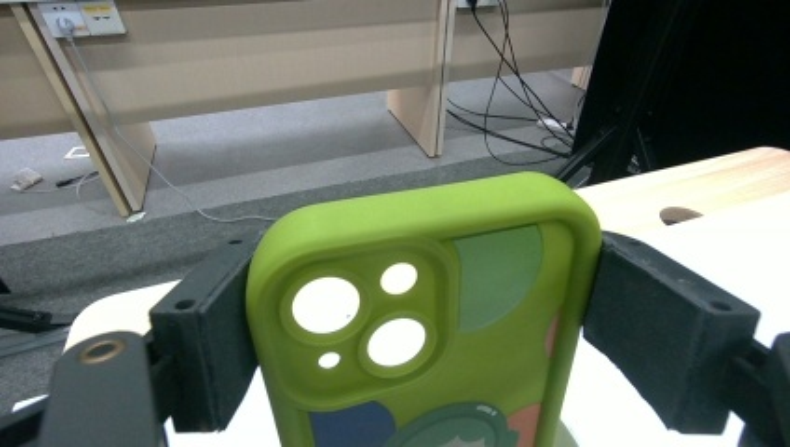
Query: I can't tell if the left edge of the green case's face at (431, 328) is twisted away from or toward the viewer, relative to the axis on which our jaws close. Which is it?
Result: Toward the viewer.
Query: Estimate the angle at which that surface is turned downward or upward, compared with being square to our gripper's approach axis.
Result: Downward by 4°.
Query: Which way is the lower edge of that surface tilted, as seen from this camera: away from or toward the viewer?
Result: Away from the viewer.
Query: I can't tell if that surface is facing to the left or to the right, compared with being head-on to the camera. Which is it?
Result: To the right.
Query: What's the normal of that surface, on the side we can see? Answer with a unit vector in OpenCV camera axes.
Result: (0.21, 0.37, -0.91)
